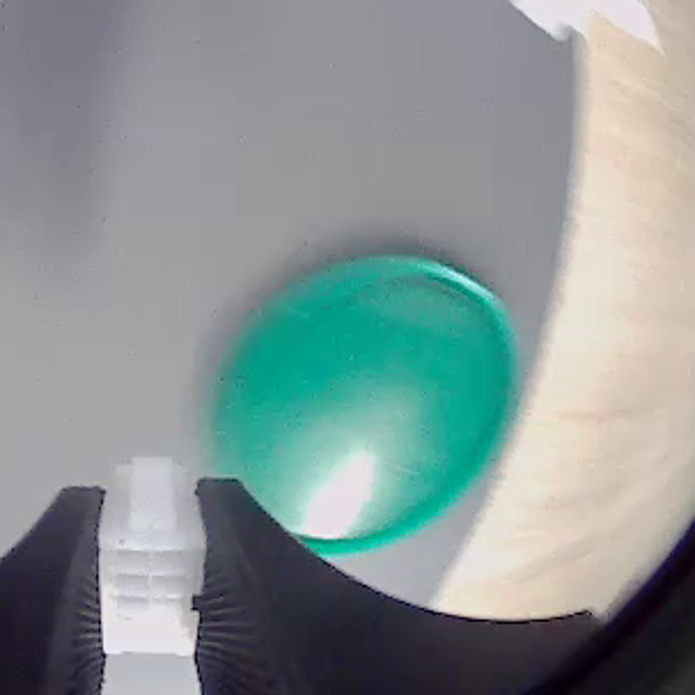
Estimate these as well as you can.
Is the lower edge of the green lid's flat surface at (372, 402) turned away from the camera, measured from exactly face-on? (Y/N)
Y
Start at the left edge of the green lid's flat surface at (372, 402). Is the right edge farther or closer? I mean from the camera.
farther
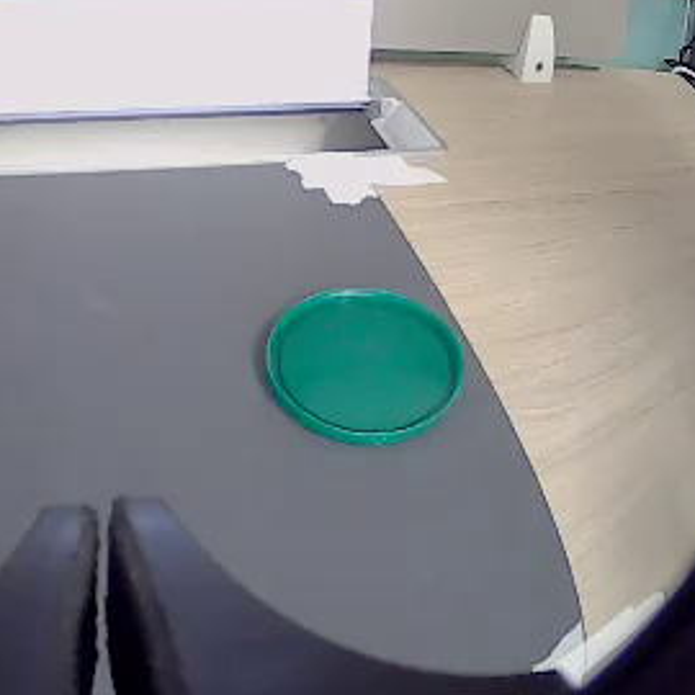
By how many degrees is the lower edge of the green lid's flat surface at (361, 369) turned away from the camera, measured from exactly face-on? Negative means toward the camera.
-43
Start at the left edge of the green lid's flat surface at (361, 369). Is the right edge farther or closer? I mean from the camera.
farther
